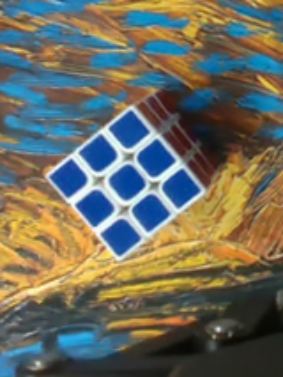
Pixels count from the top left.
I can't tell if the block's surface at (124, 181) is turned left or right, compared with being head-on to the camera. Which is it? left
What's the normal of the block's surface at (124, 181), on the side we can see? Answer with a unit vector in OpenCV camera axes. x=-0.20, y=0.22, z=-0.95
